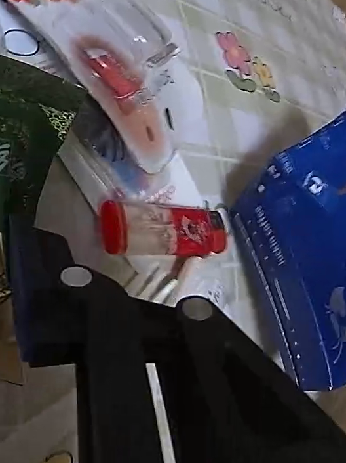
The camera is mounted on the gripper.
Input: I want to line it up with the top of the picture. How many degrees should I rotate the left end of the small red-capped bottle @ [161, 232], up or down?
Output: turn it 7 degrees down
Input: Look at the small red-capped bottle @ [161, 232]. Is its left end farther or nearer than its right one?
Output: nearer
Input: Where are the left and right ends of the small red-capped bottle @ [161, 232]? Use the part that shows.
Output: [94, 222] and [228, 239]
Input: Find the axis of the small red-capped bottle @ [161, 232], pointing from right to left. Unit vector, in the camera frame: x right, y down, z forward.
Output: x=-0.68, y=-0.11, z=-0.72
